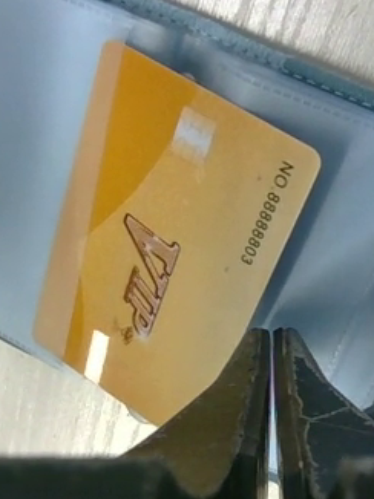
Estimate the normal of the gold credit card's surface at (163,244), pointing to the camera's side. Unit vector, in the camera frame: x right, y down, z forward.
[-0.47, 0.31, -0.83]

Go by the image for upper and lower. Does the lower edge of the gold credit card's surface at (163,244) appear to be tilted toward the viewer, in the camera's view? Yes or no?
no

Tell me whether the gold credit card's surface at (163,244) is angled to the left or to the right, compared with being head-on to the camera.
to the left

